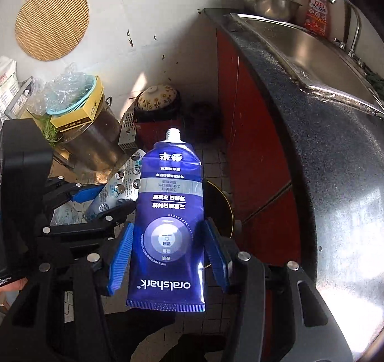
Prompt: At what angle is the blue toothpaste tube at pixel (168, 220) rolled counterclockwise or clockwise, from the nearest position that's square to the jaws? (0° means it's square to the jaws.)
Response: clockwise by 4°

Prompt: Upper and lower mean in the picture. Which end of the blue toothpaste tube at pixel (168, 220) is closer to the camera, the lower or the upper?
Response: lower

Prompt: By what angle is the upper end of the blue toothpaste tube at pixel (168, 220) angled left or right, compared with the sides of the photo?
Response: right by 4°

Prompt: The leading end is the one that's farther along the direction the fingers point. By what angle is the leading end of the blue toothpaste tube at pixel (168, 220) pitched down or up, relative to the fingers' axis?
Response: up by 49°

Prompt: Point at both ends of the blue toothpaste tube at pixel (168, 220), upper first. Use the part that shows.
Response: (174, 128) and (163, 311)

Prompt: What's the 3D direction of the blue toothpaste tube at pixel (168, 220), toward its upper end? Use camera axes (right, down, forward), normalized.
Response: [0.00, -0.89, 0.46]

